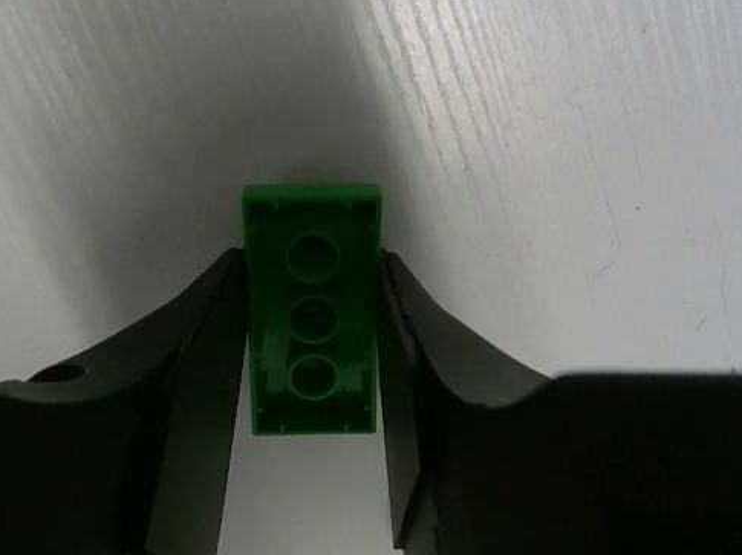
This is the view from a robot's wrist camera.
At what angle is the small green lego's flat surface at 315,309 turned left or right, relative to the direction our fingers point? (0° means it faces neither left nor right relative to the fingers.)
right by 2 degrees
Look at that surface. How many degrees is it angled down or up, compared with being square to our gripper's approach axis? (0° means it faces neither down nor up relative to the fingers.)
up by 37 degrees
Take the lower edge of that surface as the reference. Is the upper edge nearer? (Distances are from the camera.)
yes
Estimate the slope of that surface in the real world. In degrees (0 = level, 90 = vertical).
3 degrees
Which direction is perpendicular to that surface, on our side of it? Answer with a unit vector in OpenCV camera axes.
(0.07, 0.37, -0.93)
